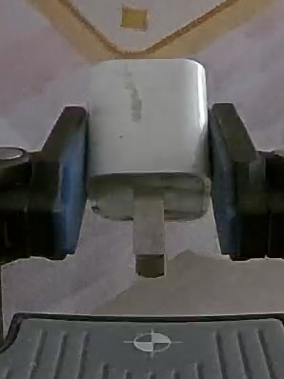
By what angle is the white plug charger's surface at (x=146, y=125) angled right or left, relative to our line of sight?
Left by 5 deg
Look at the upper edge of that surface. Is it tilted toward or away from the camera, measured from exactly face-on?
Away
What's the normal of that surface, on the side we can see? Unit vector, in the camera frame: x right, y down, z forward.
[-0.08, -0.49, -0.87]
